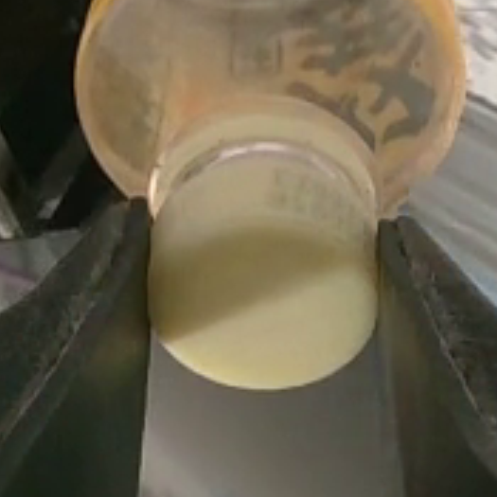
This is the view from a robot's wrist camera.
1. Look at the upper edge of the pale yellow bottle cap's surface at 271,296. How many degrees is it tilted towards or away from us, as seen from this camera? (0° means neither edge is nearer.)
37 degrees towards us
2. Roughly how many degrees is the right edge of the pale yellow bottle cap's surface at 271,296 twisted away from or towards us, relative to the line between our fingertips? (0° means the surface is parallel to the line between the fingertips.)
2 degrees away from us
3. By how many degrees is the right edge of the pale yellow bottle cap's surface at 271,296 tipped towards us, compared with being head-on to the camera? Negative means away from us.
-1
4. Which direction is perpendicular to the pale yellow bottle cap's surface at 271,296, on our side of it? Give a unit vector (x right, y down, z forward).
x=0.00, y=0.56, z=-0.83
